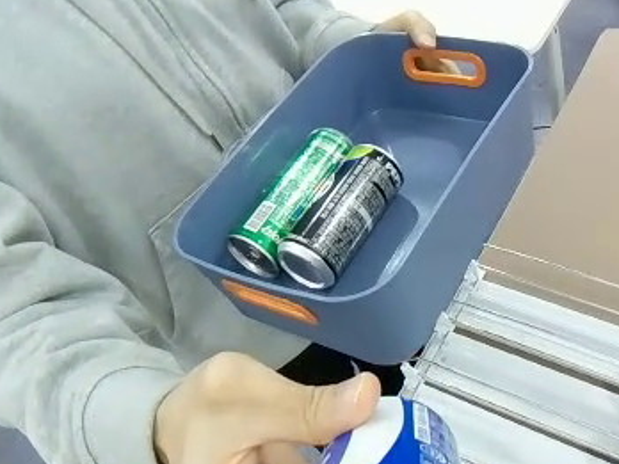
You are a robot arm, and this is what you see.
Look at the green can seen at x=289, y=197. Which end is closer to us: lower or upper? Lower.
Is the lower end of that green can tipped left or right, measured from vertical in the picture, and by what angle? Left by 37 deg.
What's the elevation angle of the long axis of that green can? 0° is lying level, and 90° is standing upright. 0 deg.
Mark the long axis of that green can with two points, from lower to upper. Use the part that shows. x=240, y=264 and x=339, y=131
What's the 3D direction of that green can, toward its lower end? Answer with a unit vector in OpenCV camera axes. (-0.54, 0.76, -0.36)
